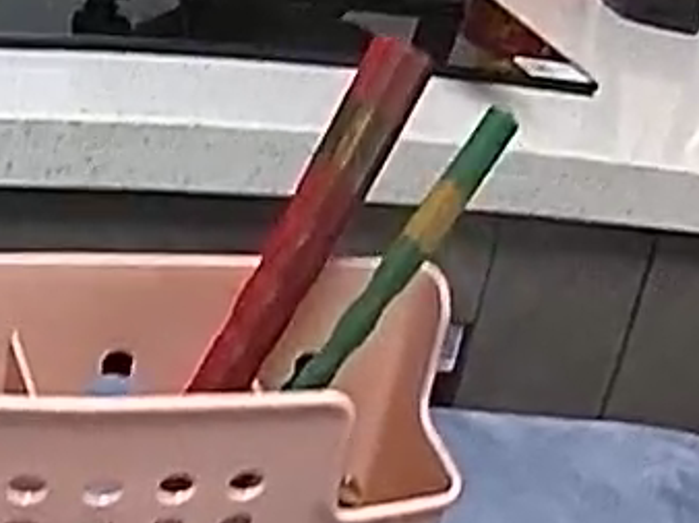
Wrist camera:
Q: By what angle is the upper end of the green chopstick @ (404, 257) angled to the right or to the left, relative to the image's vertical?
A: 36 degrees right.
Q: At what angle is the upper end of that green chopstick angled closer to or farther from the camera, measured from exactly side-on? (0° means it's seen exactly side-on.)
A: 8 degrees closer.
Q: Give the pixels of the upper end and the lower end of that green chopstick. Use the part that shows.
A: (507, 113) and (296, 399)
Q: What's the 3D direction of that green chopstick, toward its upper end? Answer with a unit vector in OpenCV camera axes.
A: [0.61, -0.78, -0.16]
